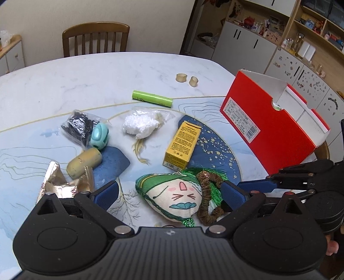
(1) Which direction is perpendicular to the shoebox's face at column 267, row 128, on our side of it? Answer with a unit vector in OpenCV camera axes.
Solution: (-0.88, 0.17, -0.45)
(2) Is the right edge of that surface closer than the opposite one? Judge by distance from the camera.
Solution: yes
